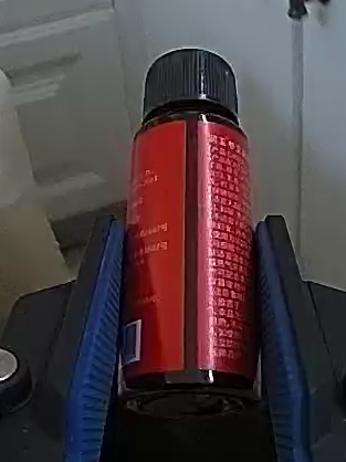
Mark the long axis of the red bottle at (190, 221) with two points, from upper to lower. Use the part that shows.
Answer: (198, 48) and (183, 393)
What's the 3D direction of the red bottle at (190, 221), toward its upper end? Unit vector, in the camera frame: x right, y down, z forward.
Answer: (0.05, -0.87, 0.48)
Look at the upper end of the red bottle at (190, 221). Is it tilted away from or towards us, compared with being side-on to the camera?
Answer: Away.
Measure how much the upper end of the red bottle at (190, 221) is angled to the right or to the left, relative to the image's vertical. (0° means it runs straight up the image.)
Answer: Right by 2 deg.
